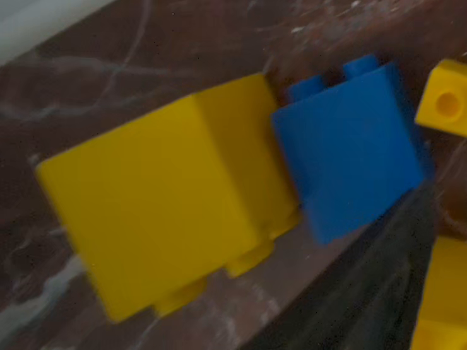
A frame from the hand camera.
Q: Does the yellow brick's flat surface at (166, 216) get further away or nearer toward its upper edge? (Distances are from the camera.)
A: nearer
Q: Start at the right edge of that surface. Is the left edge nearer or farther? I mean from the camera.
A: farther
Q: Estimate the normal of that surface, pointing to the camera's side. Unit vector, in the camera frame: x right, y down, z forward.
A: x=-0.46, y=0.33, z=-0.82
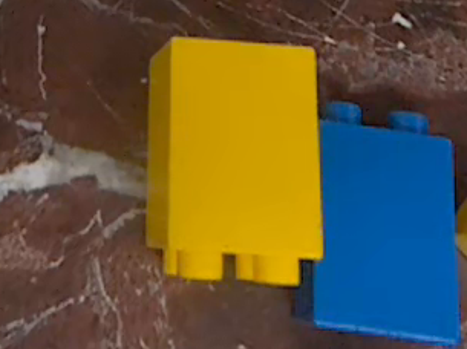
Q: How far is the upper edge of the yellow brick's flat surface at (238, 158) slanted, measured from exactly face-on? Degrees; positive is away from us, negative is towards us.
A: 3
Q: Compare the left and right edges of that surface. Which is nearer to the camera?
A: left
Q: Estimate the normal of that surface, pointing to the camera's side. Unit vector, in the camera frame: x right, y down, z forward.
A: x=0.23, y=-0.04, z=-0.97
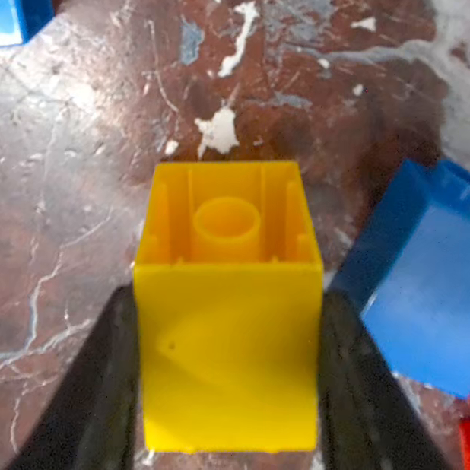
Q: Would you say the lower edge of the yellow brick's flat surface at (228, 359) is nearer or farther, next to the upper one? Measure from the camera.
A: farther
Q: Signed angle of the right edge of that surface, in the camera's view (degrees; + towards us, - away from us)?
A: 1
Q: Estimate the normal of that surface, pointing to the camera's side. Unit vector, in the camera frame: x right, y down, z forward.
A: x=0.00, y=0.59, z=-0.80
